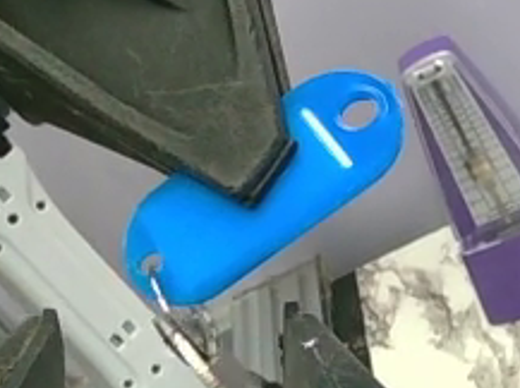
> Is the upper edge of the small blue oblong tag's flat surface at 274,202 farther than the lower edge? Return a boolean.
true
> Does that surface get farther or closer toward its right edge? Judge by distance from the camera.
closer
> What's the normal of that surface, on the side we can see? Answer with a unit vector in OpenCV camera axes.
x=-0.27, y=-0.42, z=-0.87
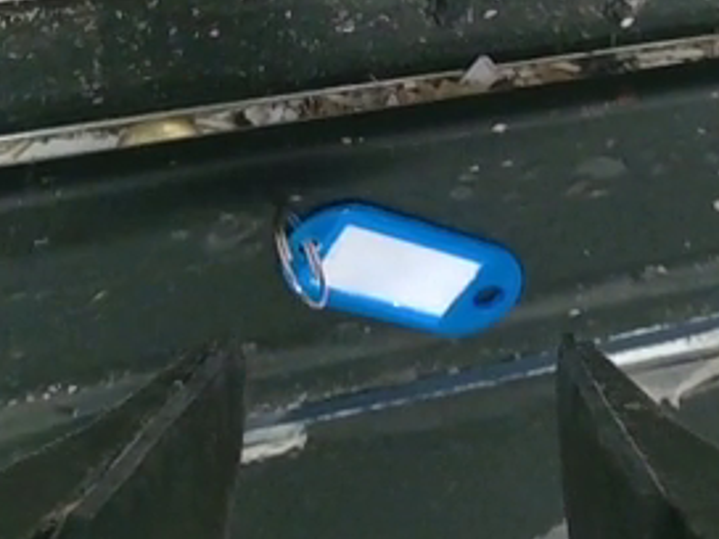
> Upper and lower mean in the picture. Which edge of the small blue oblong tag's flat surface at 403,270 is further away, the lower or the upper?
lower
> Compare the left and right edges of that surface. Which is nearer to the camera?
left
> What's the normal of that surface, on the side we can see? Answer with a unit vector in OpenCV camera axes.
x=0.23, y=0.62, z=-0.75
